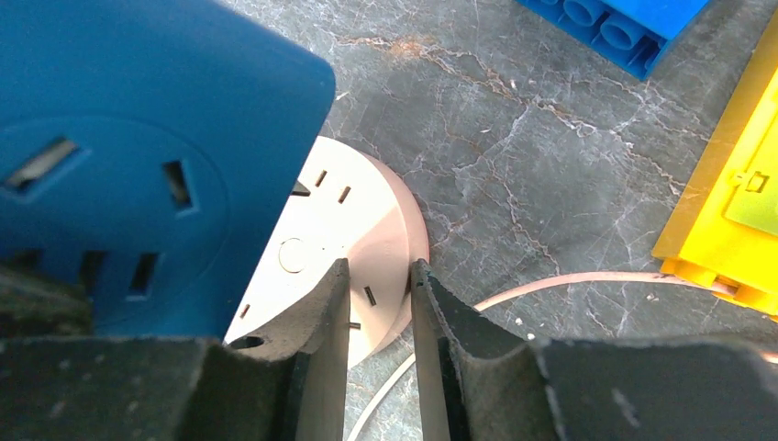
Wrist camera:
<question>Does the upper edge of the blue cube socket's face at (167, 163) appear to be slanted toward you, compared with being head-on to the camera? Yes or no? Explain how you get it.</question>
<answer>Normal (right, down, forward): [0.64, 0.48, -0.60]
Result: Yes.</answer>
